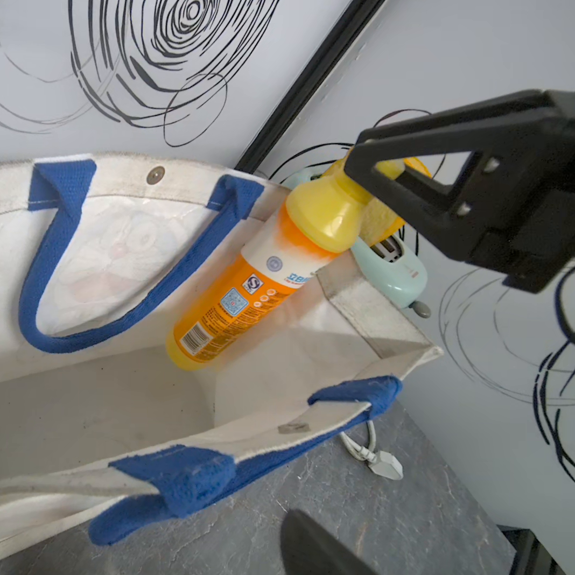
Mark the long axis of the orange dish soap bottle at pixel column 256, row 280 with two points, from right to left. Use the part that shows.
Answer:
column 359, row 181 and column 173, row 361
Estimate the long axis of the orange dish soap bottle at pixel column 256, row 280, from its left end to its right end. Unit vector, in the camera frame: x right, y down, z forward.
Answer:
(0.66, -0.59, -0.45)
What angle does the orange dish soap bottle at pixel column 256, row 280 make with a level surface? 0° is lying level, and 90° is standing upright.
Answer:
87°.
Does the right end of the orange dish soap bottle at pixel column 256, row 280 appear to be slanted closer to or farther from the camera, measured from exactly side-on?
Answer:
Closer to the camera.
